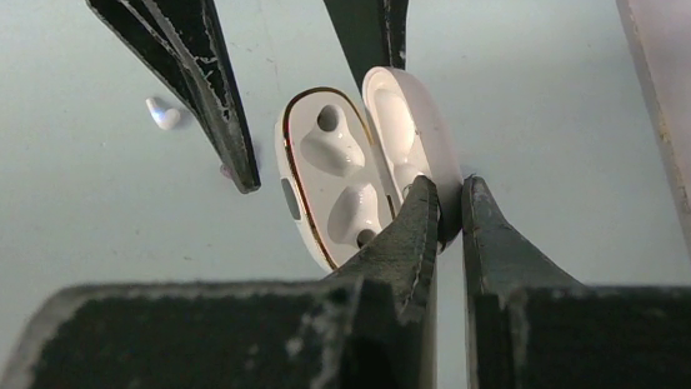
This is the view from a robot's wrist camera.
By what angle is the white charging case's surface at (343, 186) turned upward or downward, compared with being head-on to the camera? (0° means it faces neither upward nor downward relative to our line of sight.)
Up by 4 deg.
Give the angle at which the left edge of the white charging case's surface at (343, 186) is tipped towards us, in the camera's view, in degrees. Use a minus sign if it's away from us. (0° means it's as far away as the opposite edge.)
12
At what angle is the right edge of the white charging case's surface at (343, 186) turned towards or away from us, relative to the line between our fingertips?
Away by 24 deg.
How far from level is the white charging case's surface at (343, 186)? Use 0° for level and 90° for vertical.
5 deg.
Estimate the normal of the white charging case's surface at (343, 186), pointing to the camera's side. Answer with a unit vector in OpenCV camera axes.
[0.22, -0.05, -0.97]
